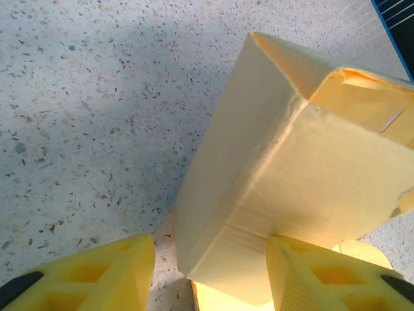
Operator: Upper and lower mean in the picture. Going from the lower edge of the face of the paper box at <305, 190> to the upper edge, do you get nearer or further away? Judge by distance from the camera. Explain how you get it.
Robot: Normal (right, down, forward): (-0.04, 0.57, -0.82)
Result: nearer
